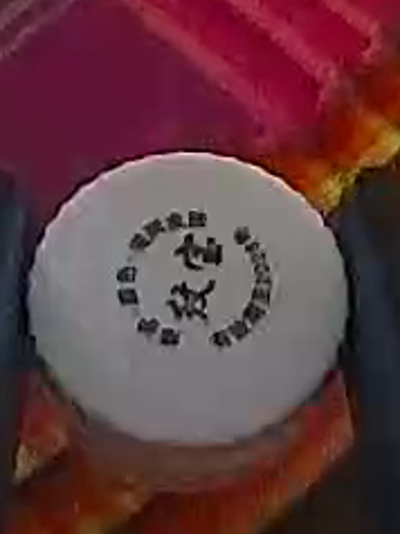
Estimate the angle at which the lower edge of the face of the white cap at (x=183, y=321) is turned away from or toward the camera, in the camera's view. Toward the camera by 15 deg.
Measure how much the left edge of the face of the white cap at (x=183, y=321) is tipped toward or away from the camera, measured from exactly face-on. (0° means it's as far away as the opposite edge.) Away from the camera by 2 deg.
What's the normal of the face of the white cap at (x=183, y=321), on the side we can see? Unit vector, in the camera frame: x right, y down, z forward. x=-0.02, y=-0.30, z=-0.95
